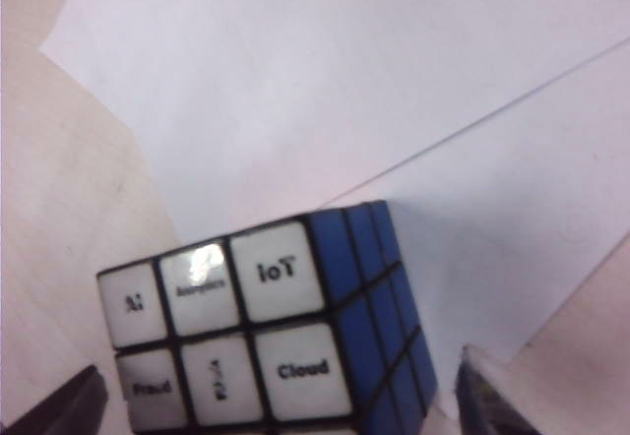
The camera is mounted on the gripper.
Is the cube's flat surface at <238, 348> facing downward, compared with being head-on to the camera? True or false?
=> true
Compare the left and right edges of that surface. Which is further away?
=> the left edge
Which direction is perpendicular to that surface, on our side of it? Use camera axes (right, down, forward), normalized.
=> (-0.39, 0.07, -0.92)
